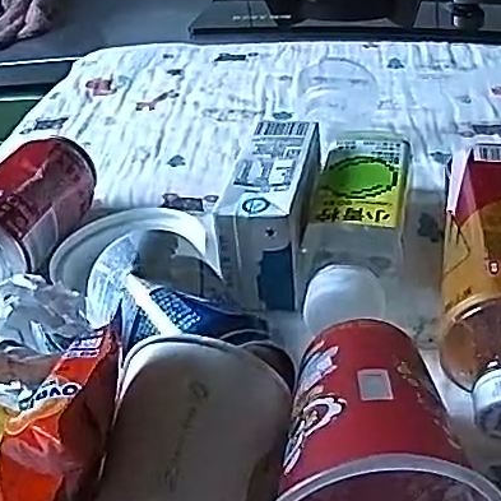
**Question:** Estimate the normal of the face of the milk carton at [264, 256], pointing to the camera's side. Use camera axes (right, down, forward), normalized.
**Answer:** x=-0.15, y=0.59, z=-0.80

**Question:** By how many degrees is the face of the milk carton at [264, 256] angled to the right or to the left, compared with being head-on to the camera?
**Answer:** to the left by 10 degrees

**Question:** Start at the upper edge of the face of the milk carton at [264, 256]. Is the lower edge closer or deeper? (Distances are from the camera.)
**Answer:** deeper

